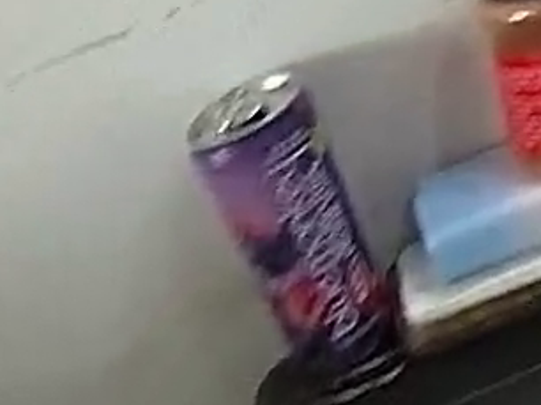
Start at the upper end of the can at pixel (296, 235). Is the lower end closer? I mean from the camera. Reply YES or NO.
NO
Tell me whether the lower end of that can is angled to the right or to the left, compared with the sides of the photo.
To the right
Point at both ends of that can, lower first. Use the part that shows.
(366, 382) and (232, 88)
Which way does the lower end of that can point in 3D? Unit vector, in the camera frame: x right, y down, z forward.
[0.40, 0.80, 0.44]
